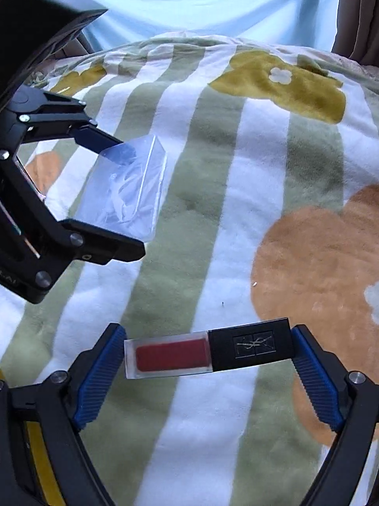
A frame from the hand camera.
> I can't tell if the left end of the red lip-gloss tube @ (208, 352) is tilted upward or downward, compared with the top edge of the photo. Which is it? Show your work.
Ends: left (124, 363); right (291, 334)
Result: Down
